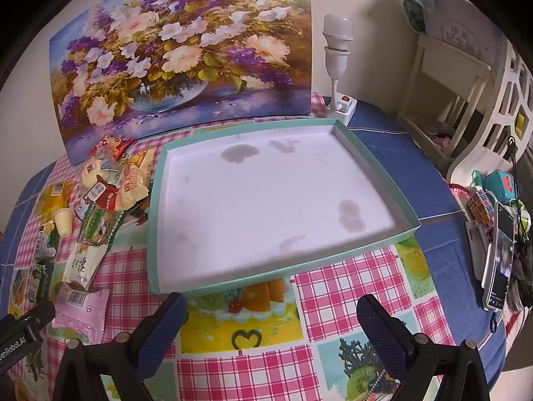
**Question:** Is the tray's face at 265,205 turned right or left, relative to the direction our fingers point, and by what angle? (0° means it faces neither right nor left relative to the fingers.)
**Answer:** 1° right

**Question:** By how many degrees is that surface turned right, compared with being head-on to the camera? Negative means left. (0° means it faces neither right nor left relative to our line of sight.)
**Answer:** 0

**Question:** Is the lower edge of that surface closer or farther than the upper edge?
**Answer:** Closer

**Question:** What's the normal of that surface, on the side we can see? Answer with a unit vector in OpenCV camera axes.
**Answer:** x=0.00, y=-0.64, z=-0.77

